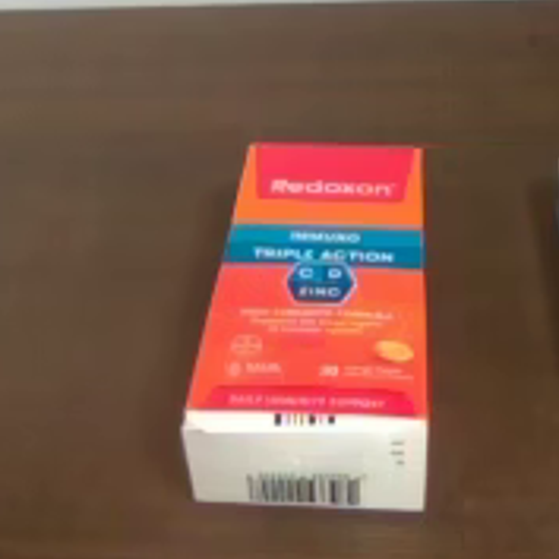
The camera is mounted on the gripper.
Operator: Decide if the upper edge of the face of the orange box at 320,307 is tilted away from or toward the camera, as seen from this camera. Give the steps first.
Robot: Normal (right, down, forward): [-0.04, -0.77, -0.63]
Result: Away
